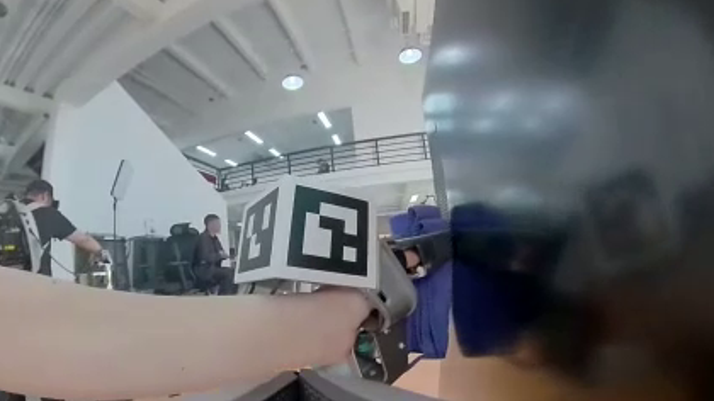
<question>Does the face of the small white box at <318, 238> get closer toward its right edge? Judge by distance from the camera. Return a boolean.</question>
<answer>false</answer>
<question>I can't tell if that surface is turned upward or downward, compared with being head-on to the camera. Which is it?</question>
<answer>up</answer>
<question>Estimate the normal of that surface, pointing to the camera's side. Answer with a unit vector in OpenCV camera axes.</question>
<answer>[0.49, -0.37, -0.79]</answer>
